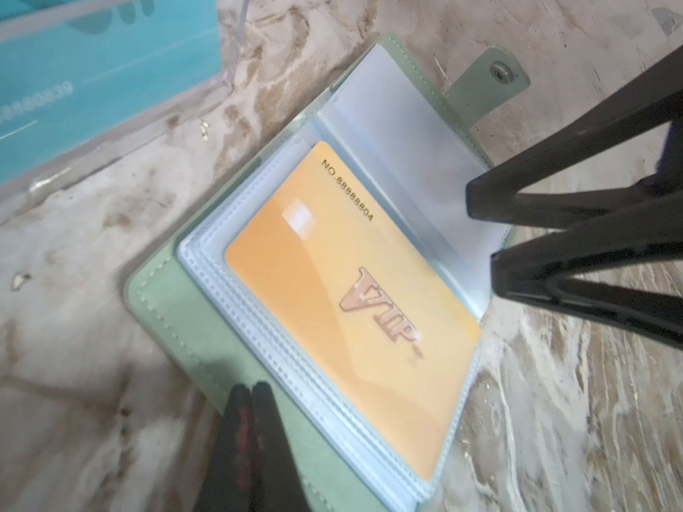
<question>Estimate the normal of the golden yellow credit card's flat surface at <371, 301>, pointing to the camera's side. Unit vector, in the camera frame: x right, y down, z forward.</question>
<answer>(0.61, -0.18, -0.77)</answer>
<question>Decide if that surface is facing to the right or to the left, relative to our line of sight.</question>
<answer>to the right</answer>
